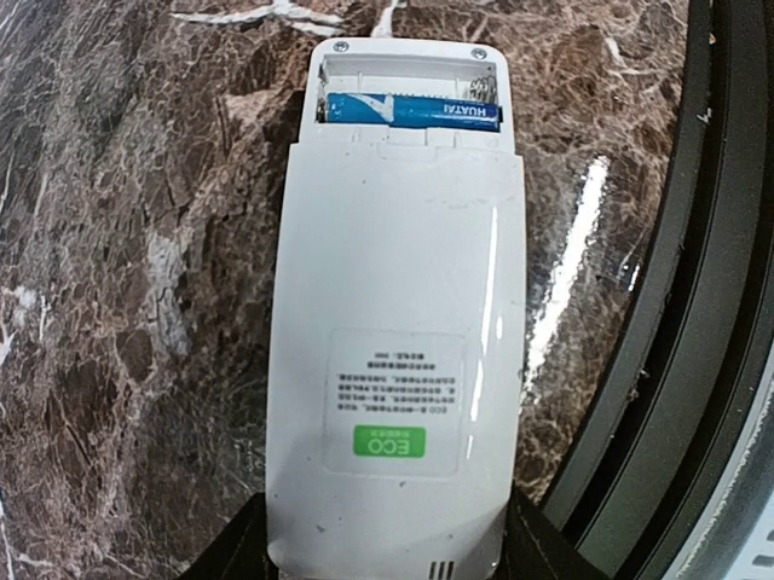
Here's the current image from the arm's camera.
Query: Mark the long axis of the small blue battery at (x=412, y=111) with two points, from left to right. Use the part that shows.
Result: (x=325, y=108) and (x=499, y=119)
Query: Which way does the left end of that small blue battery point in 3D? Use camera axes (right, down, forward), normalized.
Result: x=-1.00, y=-0.06, z=-0.01
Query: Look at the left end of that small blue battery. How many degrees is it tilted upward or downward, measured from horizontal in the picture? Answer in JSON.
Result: {"direction": "up", "degrees": 4}
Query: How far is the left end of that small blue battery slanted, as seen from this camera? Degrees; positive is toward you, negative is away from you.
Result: 3
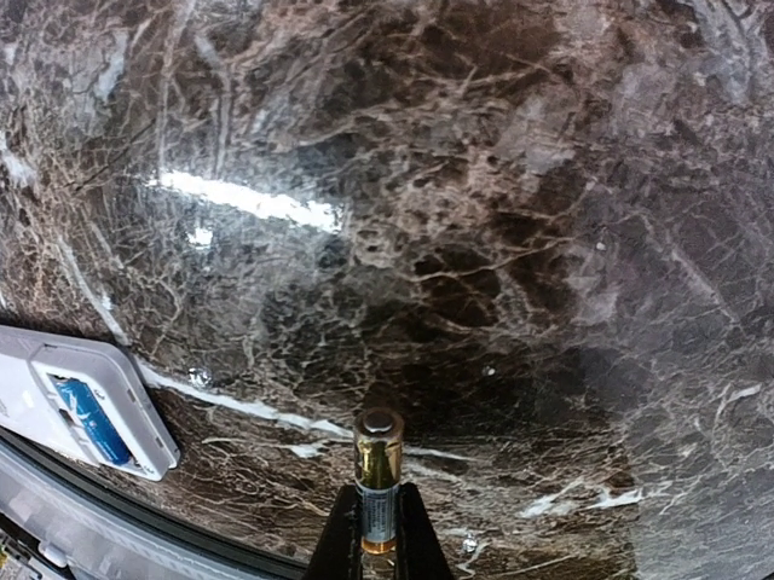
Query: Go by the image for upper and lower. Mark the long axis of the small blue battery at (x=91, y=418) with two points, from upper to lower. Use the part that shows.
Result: (x=61, y=369) and (x=124, y=464)
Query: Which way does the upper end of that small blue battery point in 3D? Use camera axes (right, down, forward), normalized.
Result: x=-0.04, y=-0.85, z=-0.53
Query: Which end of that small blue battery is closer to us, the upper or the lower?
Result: Upper.
